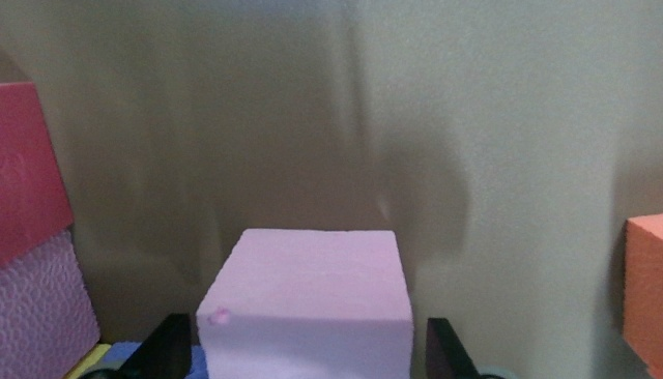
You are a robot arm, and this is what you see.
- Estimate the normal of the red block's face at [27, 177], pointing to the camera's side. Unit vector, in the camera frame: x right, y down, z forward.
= (0.99, -0.04, -0.12)
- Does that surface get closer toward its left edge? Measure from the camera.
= Yep.
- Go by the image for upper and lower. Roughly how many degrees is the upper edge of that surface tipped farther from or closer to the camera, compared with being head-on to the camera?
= 4 deg farther.
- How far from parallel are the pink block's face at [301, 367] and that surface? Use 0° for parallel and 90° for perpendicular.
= 87 deg.
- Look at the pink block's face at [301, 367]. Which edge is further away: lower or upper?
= Lower.
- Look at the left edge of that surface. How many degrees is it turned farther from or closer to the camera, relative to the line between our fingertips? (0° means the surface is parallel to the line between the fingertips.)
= 3 deg farther.
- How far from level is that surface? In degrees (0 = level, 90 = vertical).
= 1 deg.
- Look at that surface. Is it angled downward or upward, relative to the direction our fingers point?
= Down.
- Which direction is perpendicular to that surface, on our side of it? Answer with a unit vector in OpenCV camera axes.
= (-0.05, 0.31, -0.95)
